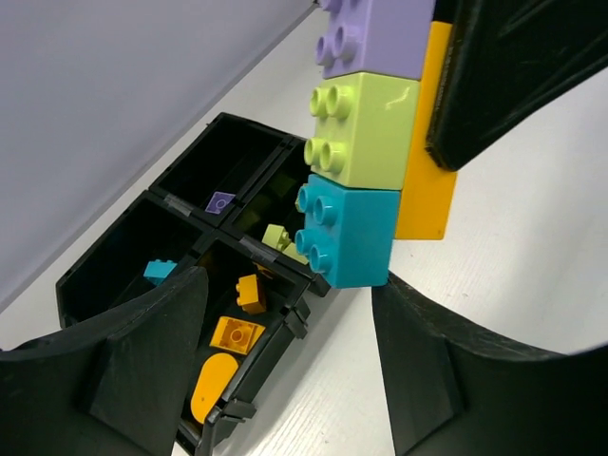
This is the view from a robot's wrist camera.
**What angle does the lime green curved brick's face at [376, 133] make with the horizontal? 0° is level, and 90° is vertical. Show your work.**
Normal (right, down, forward): (0.21, 0.28, -0.93)
Up: (-0.20, -0.53, -0.83)
Result: 55 degrees

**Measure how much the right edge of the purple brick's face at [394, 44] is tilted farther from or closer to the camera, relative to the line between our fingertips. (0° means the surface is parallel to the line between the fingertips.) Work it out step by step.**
Normal (right, down, forward): (0.19, 0.28, -0.94)
Line between the fingertips: (1.00, 0.00, 0.01)
Result: farther from the camera by 11 degrees

